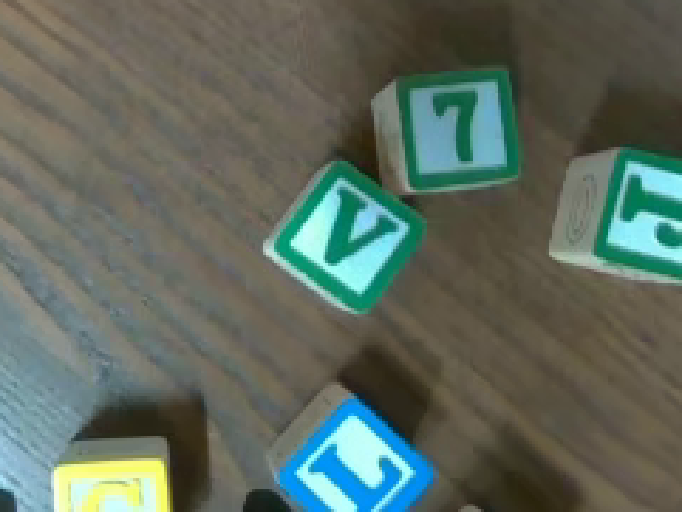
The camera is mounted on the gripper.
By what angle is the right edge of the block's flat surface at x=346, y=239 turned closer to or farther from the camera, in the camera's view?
10 degrees farther

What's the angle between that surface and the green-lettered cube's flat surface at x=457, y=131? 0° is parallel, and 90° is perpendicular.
1 degree

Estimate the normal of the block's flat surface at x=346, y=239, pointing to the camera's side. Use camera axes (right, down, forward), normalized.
(0.16, -0.01, -0.99)

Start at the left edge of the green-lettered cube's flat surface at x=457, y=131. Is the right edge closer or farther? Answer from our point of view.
farther

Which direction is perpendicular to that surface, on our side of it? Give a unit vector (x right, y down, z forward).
(0.16, 0.01, -0.99)

